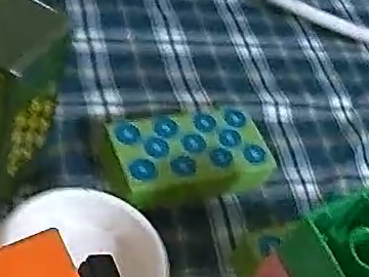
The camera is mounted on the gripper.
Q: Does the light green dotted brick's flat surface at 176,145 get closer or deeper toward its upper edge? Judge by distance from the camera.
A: deeper
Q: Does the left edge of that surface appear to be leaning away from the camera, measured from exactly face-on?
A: no
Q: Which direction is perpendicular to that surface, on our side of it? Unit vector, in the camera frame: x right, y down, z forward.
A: [0.31, -0.62, -0.73]
